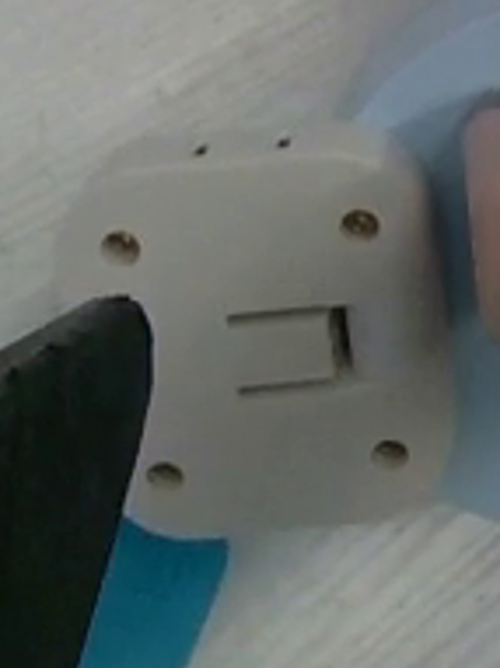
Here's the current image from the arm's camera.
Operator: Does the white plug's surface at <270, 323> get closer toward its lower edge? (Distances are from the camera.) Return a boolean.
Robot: False
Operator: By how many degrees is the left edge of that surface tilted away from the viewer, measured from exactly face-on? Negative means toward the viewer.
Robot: 7
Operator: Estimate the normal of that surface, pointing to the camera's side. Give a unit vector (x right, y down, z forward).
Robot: (-0.12, 0.43, -0.89)
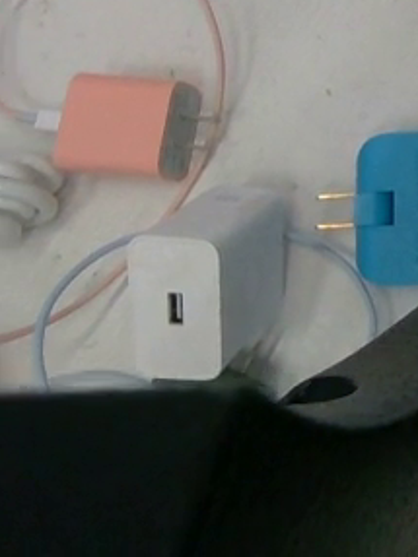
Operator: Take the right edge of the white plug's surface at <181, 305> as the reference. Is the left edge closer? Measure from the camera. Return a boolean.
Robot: False
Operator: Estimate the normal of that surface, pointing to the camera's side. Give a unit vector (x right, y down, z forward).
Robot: (-0.42, 0.39, -0.82)
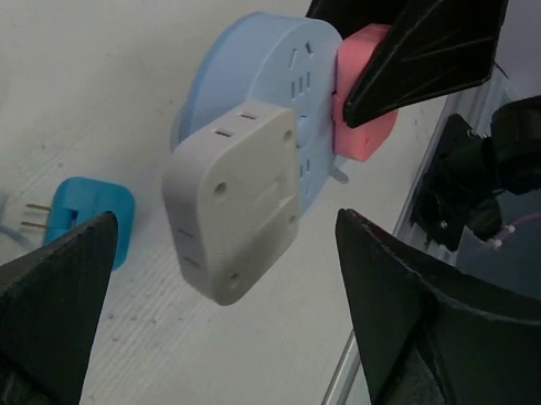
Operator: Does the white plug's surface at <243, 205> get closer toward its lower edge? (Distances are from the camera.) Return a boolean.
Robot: False
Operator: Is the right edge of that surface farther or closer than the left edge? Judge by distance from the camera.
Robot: Farther.
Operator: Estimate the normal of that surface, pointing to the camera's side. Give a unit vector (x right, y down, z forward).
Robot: (0.81, 0.32, -0.49)
